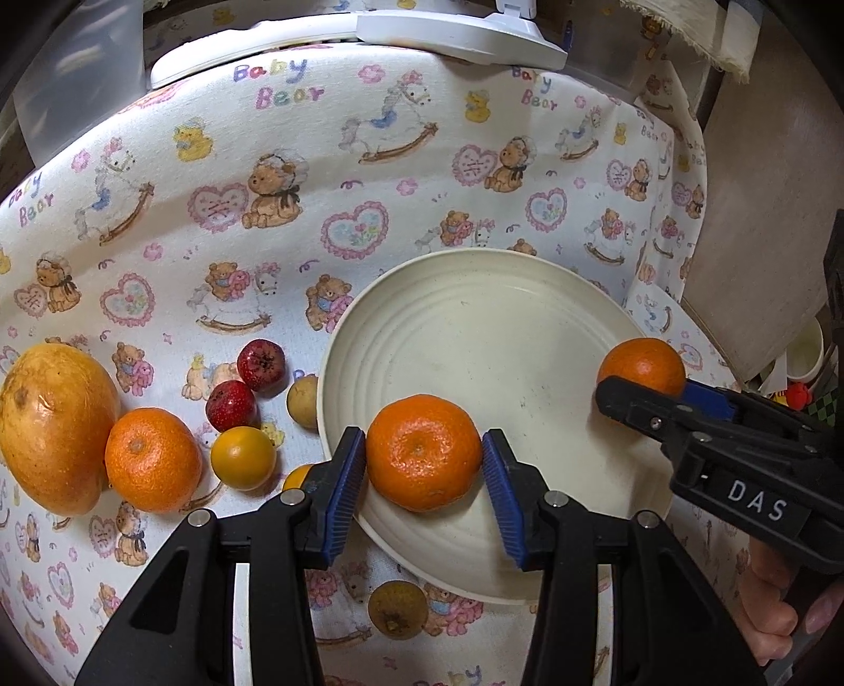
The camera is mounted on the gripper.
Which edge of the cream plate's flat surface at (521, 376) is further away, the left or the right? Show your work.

Normal (right, down, forward): x=0.09, y=-0.53, z=-0.84
Result: The right edge.

